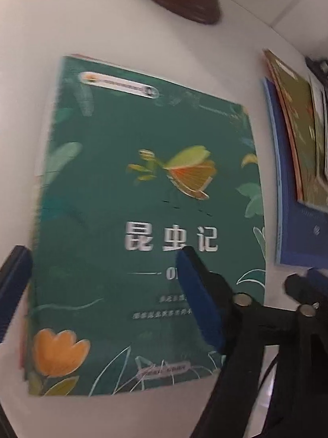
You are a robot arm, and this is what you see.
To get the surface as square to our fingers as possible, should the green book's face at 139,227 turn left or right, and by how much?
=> Turn it left by 13°
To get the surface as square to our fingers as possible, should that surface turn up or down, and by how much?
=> Turn it down by 33°
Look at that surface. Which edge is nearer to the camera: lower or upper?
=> The lower edge
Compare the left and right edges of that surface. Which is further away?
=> The right edge
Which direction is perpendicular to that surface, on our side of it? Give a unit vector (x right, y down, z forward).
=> x=0.44, y=-0.17, z=-0.88
